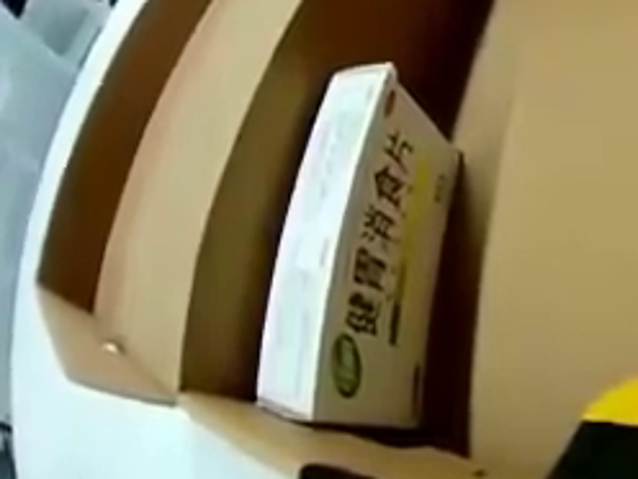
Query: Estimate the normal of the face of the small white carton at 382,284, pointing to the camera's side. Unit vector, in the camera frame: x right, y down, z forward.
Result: (0.72, 0.02, -0.70)
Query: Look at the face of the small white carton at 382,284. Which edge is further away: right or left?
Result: Right
